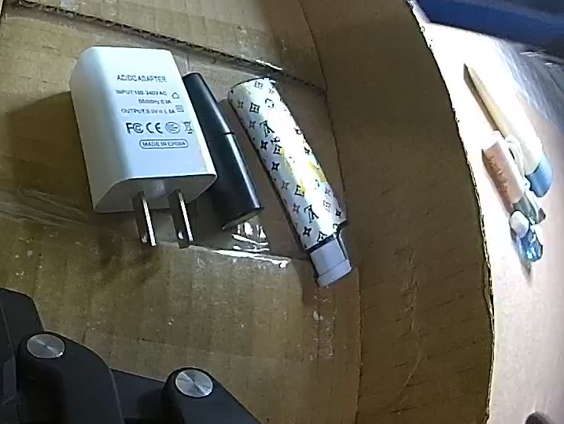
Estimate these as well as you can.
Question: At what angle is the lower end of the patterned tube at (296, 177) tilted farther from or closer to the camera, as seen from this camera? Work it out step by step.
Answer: Ends: lower (338, 279); upper (244, 78)
Axis, upper to lower (right, down, forward): [0.44, 0.88, -0.16]
Result: 12 deg closer.

